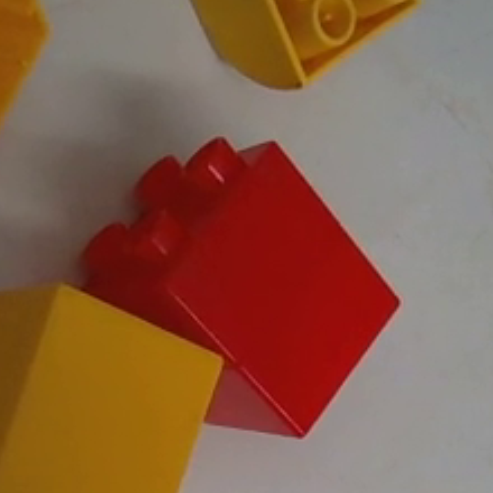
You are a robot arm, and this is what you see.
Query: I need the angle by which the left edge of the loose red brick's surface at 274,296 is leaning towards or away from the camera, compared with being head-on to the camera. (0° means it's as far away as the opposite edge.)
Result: towards the camera by 36 degrees
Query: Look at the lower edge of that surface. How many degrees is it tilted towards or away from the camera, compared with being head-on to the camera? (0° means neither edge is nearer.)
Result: towards the camera by 3 degrees
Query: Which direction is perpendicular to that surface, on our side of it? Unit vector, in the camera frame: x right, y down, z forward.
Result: (0.57, -0.09, -0.82)
